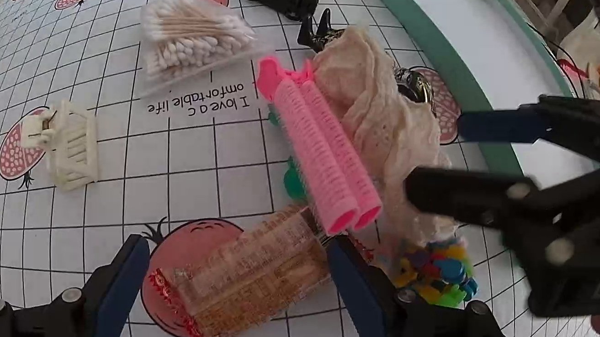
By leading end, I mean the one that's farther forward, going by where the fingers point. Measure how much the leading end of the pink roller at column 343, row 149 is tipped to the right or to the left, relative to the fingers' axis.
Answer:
15° left
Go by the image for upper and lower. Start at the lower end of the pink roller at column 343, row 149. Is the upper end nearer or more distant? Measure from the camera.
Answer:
more distant
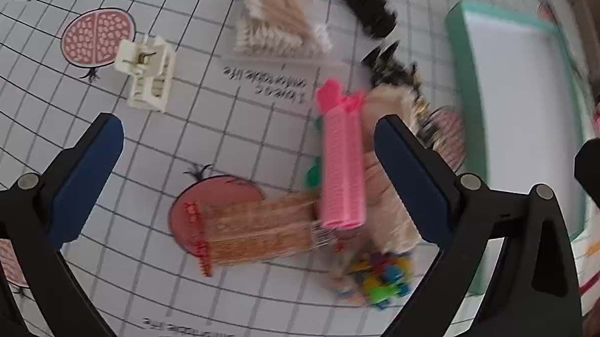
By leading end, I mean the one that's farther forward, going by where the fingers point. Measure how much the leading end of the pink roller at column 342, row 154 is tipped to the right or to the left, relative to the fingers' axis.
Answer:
10° right
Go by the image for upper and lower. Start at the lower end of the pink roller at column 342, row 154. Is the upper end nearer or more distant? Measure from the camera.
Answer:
more distant
